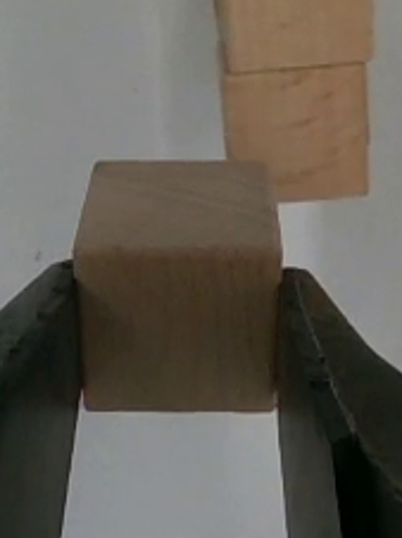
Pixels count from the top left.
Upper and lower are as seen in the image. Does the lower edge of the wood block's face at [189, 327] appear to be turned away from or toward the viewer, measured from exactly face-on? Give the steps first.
Normal (right, down, forward): [0.00, 0.49, -0.87]
Result: Away from the viewer.
